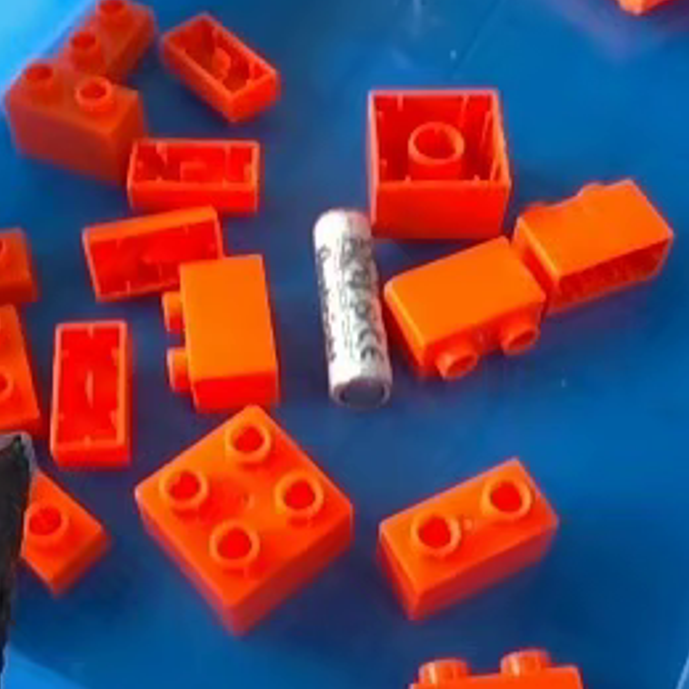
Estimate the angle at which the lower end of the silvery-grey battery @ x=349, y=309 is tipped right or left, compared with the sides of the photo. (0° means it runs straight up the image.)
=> right by 7°
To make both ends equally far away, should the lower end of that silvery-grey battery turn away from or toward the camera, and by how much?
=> turn it away from the camera by 36°
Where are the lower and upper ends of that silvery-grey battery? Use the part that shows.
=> x=361, y=408 and x=337, y=210
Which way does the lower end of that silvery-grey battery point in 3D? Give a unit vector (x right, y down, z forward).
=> x=0.10, y=0.83, z=-0.55
